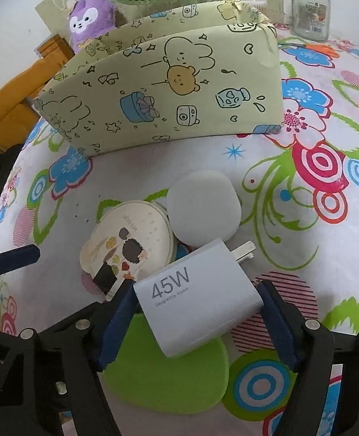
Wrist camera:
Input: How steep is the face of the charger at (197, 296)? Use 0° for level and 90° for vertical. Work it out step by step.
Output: Normal (right, down, forward): [-0.18, -0.53, -0.83]
Up: [-0.29, -0.37, -0.88]
Result: 12°.
